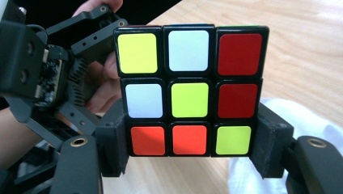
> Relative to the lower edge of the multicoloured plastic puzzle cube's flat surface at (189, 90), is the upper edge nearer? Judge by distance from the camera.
yes
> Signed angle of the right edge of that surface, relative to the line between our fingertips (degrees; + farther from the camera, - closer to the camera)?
-3
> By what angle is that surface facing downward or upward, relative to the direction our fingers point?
downward by 2 degrees
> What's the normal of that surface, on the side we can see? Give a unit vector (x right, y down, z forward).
[-0.04, 0.33, -0.94]
